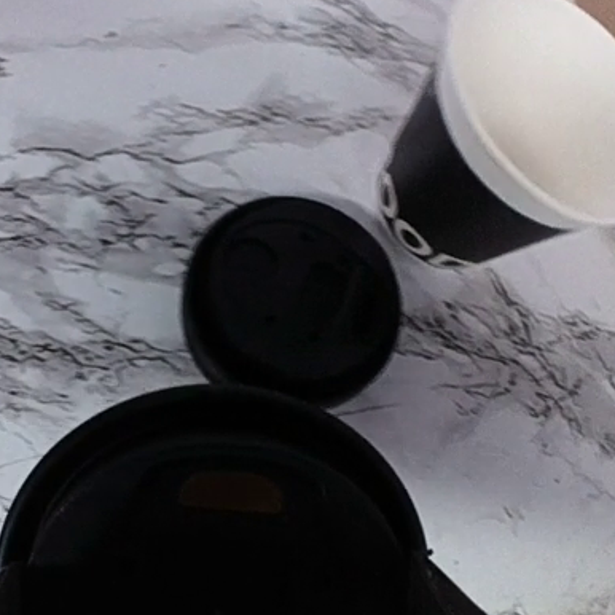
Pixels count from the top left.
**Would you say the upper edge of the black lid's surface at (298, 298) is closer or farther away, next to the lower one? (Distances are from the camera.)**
Farther away.

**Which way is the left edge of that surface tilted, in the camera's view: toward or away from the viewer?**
Toward.

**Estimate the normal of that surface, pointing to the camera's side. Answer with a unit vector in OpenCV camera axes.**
[0.19, -0.31, -0.93]

